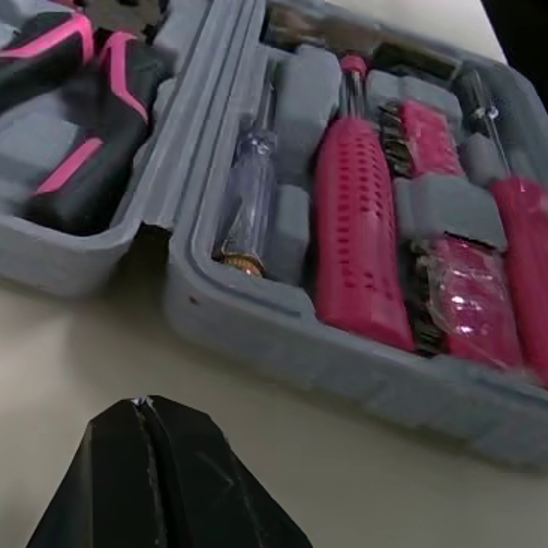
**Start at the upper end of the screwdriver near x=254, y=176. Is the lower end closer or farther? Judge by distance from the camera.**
closer

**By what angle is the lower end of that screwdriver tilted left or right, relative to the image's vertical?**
9° left

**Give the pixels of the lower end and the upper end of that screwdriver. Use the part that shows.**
x=238, y=274 and x=271, y=68

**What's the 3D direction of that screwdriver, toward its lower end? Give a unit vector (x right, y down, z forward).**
[-0.04, 0.60, -0.80]

